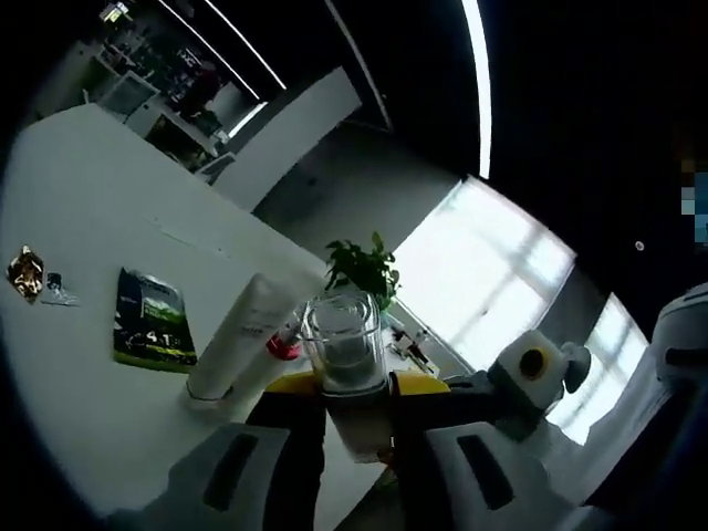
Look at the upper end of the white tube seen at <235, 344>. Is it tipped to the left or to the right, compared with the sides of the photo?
right
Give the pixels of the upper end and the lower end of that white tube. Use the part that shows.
<281, 284> and <194, 406>
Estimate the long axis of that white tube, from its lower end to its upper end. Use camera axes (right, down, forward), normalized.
(0.66, -0.75, -0.05)
